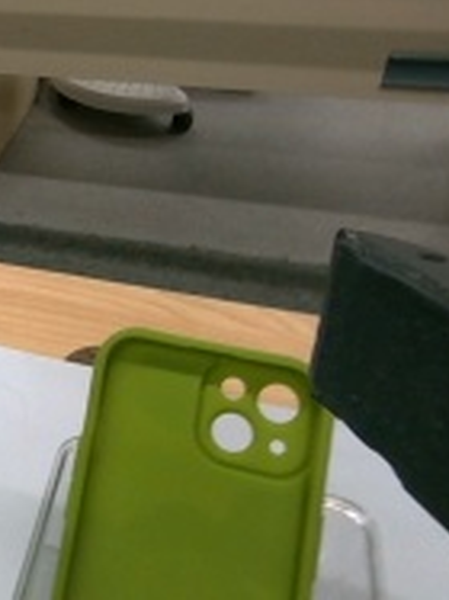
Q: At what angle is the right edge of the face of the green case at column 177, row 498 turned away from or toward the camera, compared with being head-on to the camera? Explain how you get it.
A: Normal (right, down, forward): (0.14, -0.19, -0.97)
Result: Away by 4 degrees.
